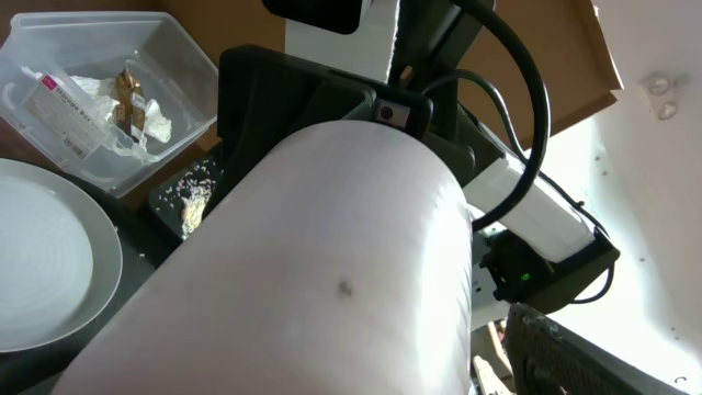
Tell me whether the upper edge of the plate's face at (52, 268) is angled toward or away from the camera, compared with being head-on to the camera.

Away

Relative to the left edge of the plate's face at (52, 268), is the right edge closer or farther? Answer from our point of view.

Farther

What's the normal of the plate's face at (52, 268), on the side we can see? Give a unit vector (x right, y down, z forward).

[0.82, -0.47, -0.32]

